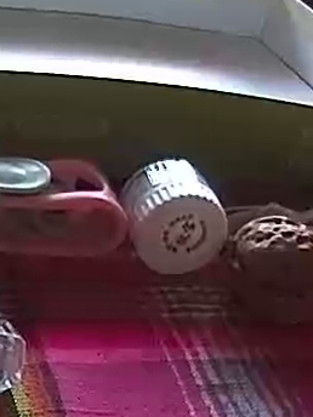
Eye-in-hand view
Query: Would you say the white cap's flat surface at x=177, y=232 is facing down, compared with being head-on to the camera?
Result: yes
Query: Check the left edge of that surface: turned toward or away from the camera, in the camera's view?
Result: toward the camera
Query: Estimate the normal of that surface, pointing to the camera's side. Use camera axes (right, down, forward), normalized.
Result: x=0.28, y=0.52, z=-0.81
